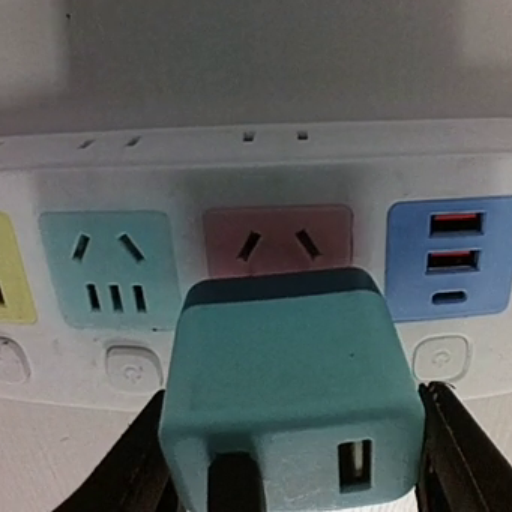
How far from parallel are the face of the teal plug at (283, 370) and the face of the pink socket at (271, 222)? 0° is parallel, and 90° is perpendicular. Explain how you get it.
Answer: Normal (right, down, forward): x=-0.08, y=-0.85, z=-0.53
Other normal: x=-0.08, y=0.43, z=-0.90
Result: 83 degrees
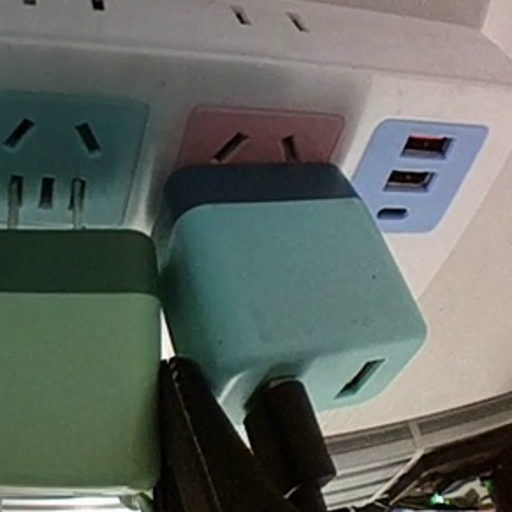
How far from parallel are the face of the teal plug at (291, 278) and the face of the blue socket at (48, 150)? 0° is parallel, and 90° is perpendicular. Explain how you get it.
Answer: Normal (right, down, forward): x=0.28, y=-0.57, z=-0.78
Other normal: x=0.25, y=0.74, z=-0.62
Result: 82 degrees
